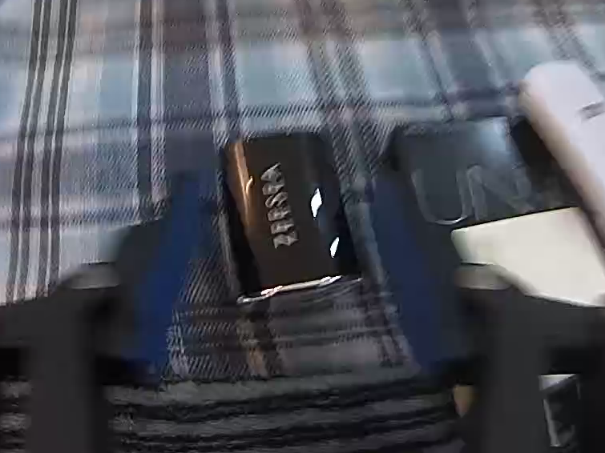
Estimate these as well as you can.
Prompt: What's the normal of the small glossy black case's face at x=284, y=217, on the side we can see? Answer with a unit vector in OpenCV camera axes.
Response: (0.07, -0.29, -0.95)

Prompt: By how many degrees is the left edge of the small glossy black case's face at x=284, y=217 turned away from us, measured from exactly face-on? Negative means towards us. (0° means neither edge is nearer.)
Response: -2

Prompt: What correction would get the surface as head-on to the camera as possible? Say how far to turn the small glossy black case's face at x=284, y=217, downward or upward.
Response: turn it 18 degrees downward

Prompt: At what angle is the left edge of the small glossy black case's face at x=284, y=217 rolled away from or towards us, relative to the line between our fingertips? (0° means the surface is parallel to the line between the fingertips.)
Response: 1 degree towards us

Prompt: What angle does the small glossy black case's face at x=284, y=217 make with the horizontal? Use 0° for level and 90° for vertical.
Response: 2 degrees

